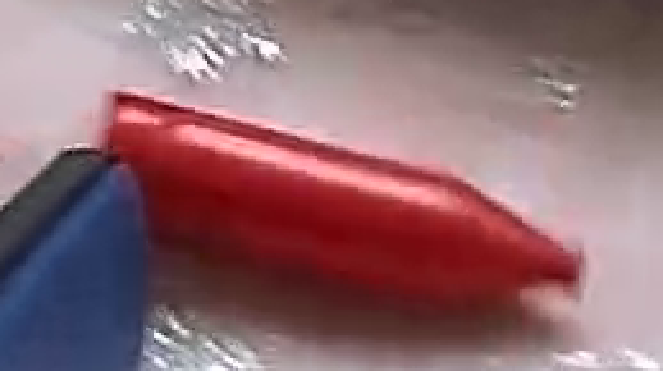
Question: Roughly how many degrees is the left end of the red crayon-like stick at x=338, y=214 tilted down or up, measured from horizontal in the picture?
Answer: Up by 15°

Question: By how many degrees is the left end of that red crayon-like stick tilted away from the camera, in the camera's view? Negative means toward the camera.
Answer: 3

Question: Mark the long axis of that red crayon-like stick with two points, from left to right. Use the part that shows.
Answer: x=97, y=144 and x=580, y=278

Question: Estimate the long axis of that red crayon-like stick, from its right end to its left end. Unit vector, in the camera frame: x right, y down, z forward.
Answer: x=-0.96, y=-0.26, z=0.06

